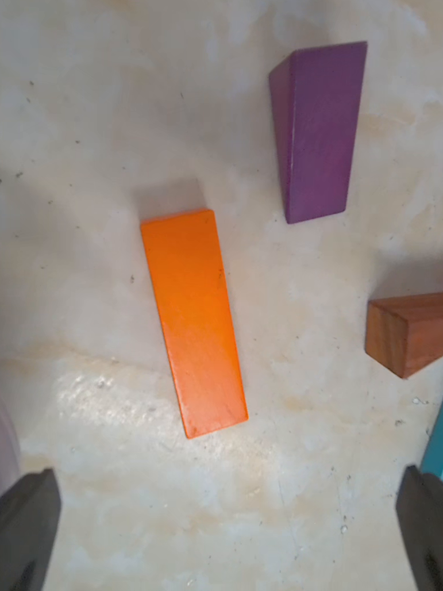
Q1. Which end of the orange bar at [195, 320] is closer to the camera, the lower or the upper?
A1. upper

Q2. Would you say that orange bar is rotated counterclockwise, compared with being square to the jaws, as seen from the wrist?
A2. yep

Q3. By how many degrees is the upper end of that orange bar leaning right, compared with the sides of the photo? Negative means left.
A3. -9

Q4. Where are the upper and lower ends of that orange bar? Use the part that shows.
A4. [178, 213] and [214, 433]

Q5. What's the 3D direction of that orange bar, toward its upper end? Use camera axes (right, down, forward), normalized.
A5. [-0.14, -0.94, -0.31]

